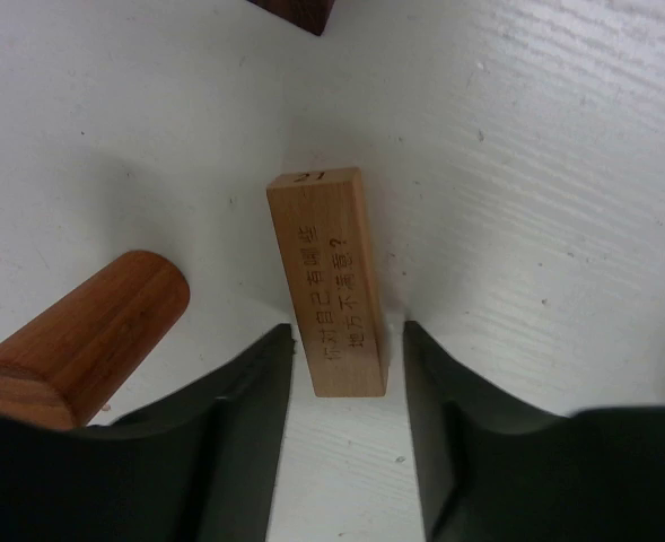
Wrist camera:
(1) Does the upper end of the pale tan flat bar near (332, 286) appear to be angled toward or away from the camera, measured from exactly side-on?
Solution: toward
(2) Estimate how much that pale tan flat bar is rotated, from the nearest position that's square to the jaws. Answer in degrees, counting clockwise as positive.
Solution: -7
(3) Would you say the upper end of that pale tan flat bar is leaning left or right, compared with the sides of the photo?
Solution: left
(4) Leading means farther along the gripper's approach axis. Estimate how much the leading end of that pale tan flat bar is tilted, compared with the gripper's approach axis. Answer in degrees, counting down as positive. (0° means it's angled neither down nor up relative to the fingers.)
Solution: -68
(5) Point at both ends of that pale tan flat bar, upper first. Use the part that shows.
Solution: (310, 169) and (354, 402)
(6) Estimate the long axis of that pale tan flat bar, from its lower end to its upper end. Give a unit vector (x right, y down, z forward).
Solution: (-0.16, -0.88, -0.45)
